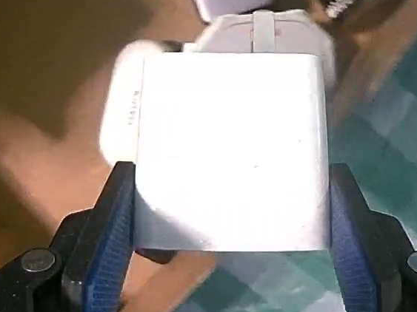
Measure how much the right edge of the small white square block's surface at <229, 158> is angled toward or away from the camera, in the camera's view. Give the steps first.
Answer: Normal (right, down, forward): (-0.07, -0.03, -1.00)
Result: 1° toward the camera
